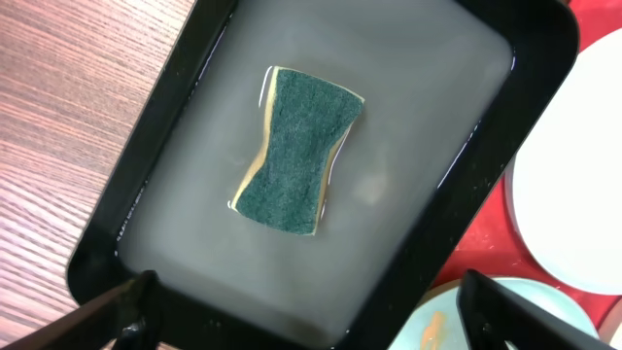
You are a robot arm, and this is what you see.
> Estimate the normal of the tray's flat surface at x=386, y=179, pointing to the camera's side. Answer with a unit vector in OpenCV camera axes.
(0.10, 0.18, -0.98)
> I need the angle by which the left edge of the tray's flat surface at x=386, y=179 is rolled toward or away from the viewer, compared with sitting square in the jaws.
6° toward.
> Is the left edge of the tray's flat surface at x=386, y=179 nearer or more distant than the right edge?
Nearer.
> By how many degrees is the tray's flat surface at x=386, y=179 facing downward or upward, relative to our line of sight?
12° down.
